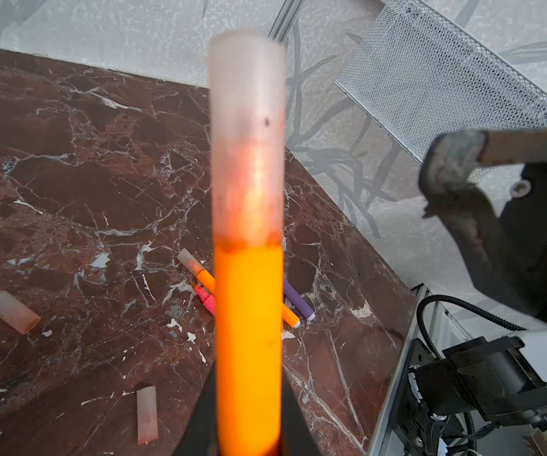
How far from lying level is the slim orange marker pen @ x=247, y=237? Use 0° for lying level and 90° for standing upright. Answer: 44°
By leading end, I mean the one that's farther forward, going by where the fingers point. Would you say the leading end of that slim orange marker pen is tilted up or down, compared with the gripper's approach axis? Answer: up
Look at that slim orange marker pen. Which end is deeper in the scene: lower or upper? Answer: lower
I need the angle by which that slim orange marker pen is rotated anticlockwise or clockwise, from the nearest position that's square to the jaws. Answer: 0°
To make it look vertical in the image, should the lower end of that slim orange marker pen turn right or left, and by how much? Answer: 0°
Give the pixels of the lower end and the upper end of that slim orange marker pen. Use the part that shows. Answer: x=246, y=455 and x=248, y=31
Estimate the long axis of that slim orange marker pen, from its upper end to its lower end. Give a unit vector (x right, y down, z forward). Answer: (-0.02, 0.99, 0.16)
